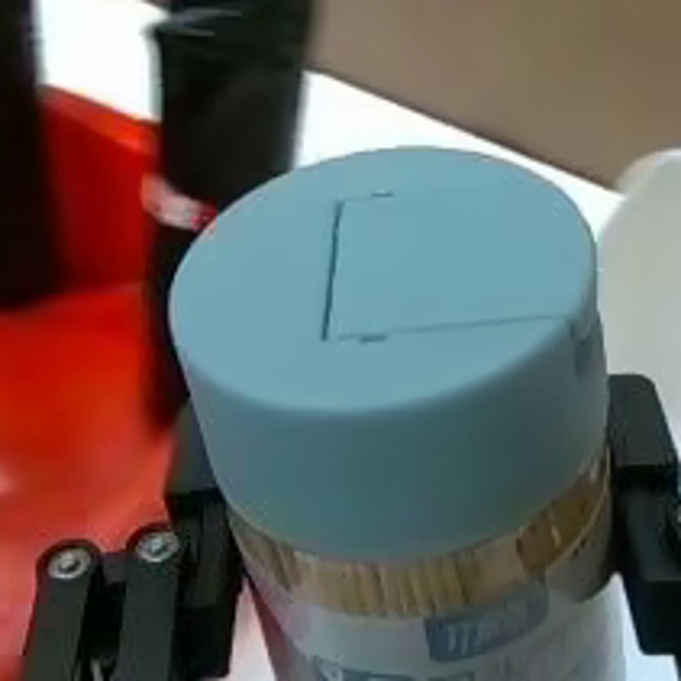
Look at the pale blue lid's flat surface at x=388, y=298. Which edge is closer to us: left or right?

Right

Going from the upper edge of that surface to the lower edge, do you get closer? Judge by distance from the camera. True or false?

True

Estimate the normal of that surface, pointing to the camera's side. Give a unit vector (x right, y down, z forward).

[-0.20, -0.74, -0.64]

